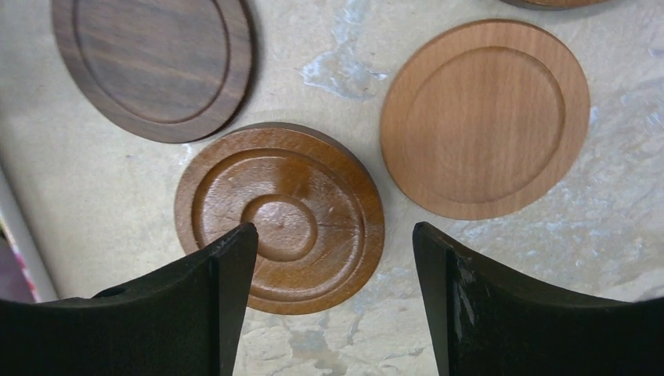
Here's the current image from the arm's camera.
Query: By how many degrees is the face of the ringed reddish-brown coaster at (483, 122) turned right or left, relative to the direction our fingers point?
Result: 6 degrees left
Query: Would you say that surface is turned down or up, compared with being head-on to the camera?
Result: Down
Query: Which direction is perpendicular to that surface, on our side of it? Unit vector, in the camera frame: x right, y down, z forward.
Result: (-0.10, 0.38, -0.92)
